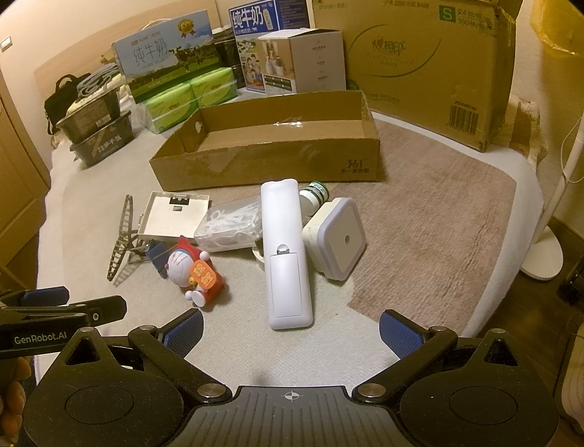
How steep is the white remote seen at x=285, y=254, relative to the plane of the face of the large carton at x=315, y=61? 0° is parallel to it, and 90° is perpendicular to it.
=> 53°.
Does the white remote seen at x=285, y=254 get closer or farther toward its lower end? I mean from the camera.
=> Closer.
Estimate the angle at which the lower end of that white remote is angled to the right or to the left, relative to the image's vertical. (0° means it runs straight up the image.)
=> 6° right.
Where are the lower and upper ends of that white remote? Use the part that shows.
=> x=293, y=328 and x=278, y=180
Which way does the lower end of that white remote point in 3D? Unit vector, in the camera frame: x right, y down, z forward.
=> [0.10, 0.89, -0.44]
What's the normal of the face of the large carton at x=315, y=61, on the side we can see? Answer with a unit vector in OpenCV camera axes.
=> [0.56, 0.51, -0.65]
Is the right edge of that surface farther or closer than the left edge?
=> Farther.
